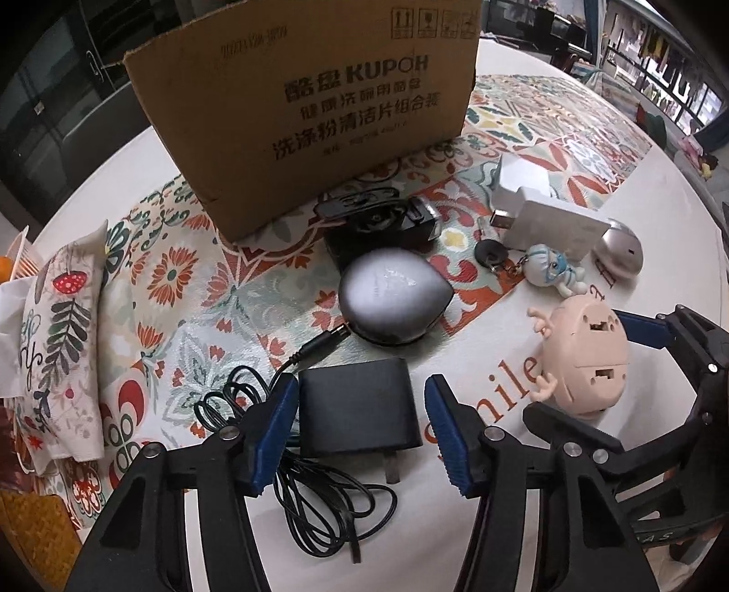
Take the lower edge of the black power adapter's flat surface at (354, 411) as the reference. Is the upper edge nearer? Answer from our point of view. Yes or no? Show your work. Normal (right, down, forward): (-0.09, -0.54, -0.84)
Result: No
